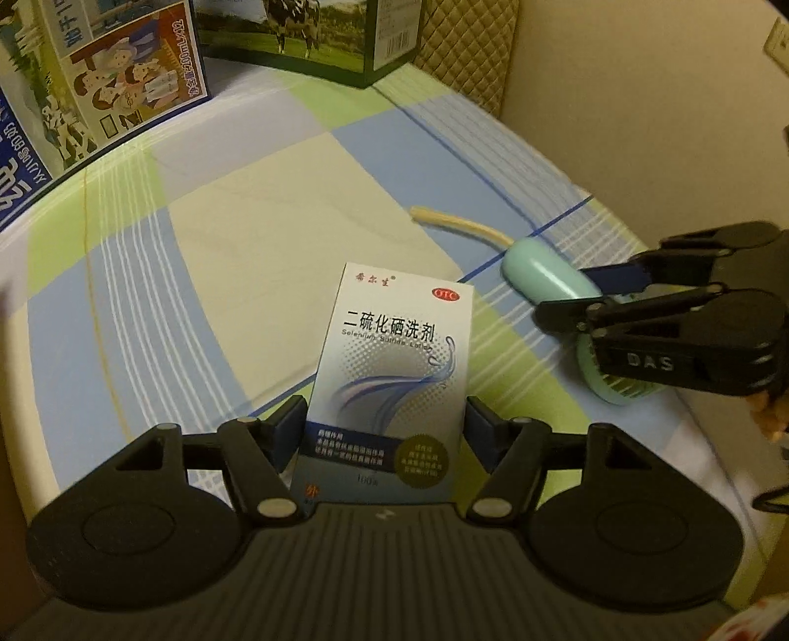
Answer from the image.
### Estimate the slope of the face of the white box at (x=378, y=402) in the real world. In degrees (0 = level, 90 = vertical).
9°

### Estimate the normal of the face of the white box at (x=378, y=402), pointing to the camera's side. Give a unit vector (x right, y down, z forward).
x=0.03, y=-0.31, z=-0.95

